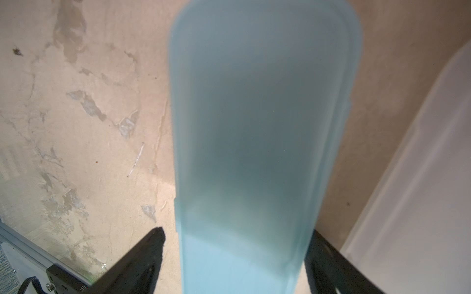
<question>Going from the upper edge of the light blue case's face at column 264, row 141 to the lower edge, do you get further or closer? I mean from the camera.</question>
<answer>Further</answer>
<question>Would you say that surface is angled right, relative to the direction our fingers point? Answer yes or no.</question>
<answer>No</answer>
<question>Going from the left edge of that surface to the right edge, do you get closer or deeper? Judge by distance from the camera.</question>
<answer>Closer</answer>
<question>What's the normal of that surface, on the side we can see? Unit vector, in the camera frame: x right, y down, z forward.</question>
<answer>[-0.32, 0.32, -0.89]</answer>
